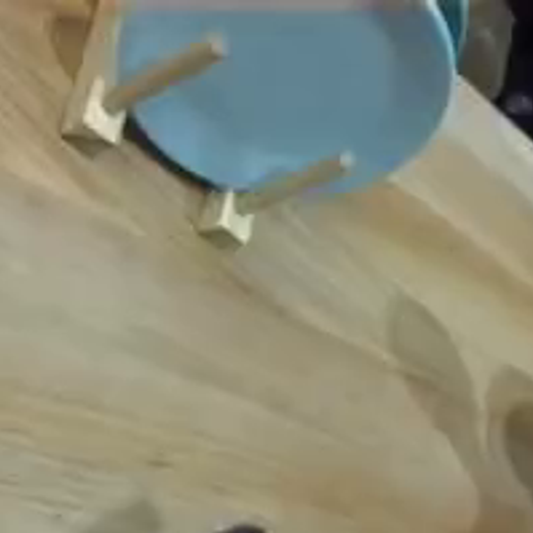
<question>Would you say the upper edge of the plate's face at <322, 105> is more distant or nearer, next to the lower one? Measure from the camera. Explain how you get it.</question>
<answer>Normal (right, down, forward): [-0.07, 0.81, -0.59]
Result: Nearer.</answer>
